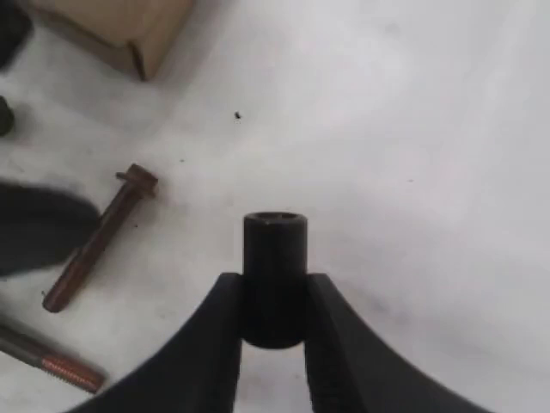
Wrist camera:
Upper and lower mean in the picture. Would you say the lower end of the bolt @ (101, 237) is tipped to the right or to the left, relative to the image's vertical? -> To the left
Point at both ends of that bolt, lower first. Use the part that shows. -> (49, 311) and (147, 170)
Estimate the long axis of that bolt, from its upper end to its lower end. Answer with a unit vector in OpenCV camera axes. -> x=-0.54, y=0.84, z=-0.08
